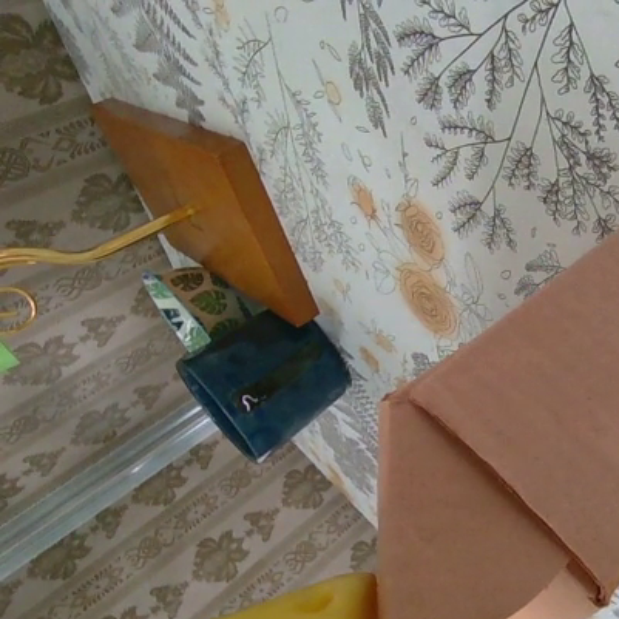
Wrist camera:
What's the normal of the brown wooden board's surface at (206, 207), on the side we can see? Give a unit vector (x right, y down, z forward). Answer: (-0.79, 0.53, -0.31)
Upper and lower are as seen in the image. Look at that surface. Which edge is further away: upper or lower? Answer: lower
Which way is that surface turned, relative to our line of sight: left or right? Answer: left
